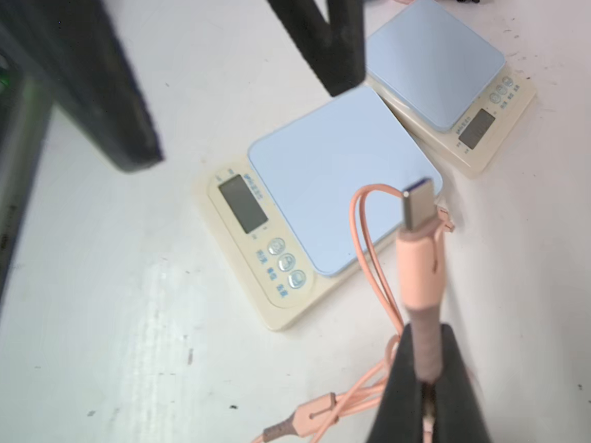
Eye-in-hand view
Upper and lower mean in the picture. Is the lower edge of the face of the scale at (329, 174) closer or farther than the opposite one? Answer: closer
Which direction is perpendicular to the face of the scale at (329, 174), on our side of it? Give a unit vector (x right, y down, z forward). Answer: x=-0.15, y=-0.29, z=-0.95
